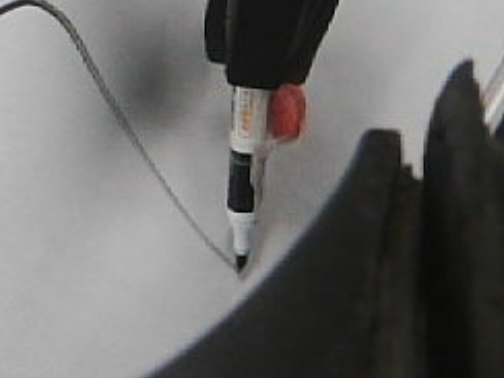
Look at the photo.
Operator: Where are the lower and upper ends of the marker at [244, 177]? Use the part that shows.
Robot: [236, 271] and [252, 88]
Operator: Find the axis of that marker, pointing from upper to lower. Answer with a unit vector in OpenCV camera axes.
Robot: [-0.05, 0.70, 0.71]
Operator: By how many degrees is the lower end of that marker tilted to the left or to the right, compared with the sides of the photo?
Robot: 5° left.
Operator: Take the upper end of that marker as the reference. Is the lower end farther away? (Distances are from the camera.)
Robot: Yes.
